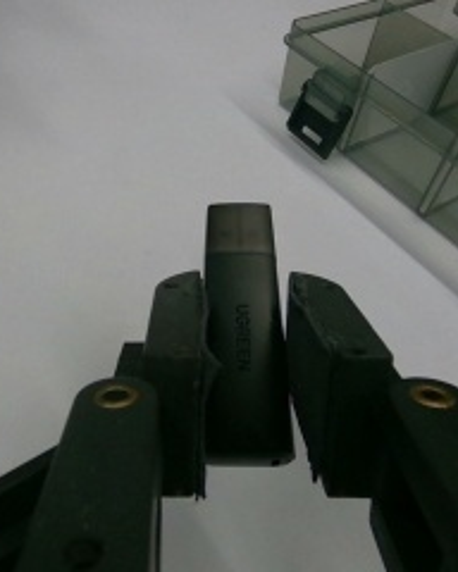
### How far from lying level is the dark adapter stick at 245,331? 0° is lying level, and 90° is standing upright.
12°

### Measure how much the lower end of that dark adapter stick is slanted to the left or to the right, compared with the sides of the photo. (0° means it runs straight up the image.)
To the right by 3°

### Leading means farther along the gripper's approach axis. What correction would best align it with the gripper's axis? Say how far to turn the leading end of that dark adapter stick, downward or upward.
Turn it downward by 45°

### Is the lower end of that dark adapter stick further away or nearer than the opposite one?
Nearer

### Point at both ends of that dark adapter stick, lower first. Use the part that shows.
252,464 and 237,204

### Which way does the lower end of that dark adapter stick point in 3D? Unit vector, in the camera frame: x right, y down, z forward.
x=0.04, y=0.89, z=-0.45

